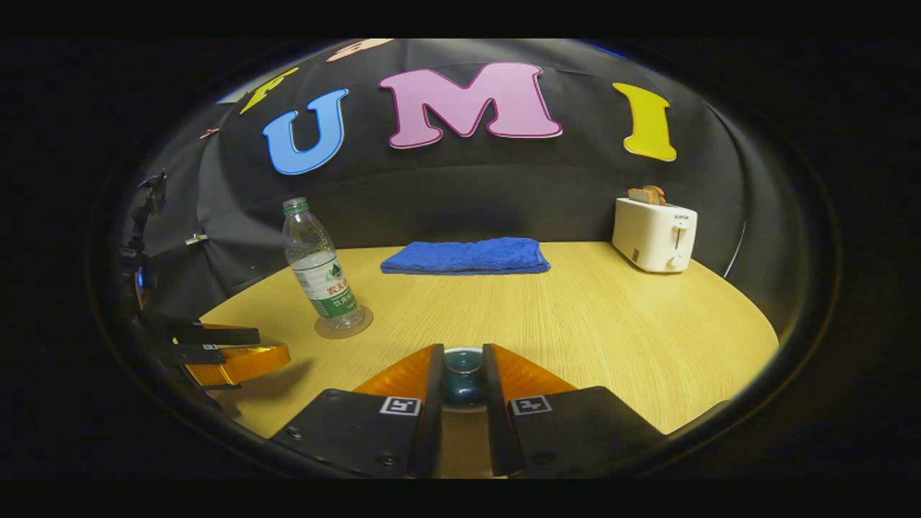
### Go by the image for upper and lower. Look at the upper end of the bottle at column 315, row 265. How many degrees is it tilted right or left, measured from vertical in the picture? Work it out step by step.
Ends: upper column 292, row 198; lower column 351, row 329
Result: Left by 24 degrees.

